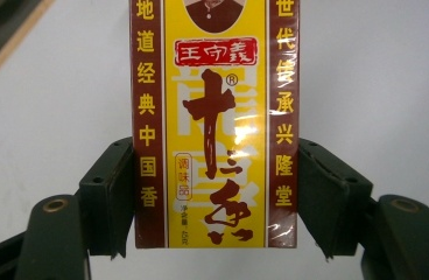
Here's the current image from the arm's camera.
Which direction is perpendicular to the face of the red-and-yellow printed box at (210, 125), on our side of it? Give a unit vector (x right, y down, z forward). (0.09, 0.08, -0.99)
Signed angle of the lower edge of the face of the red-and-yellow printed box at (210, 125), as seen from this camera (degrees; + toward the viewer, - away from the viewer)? -1
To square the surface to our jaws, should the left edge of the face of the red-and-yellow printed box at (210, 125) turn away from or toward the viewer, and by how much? turn it toward the viewer by 1°
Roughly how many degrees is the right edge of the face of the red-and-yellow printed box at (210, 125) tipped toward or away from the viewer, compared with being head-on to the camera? away by 4°
